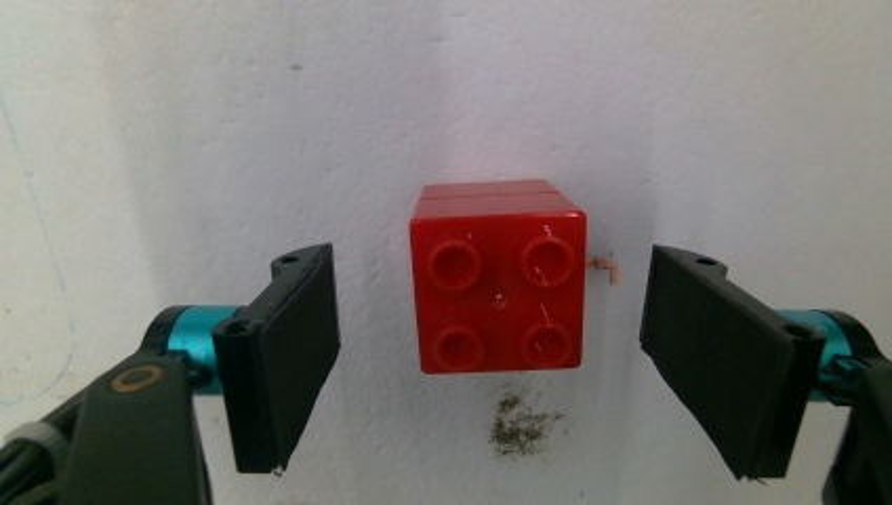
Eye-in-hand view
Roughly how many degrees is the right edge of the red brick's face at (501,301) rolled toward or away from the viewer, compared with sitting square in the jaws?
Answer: 0°
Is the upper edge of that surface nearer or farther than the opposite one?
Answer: Nearer
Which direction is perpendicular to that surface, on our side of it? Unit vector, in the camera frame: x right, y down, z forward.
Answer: x=0.00, y=0.27, z=-0.96
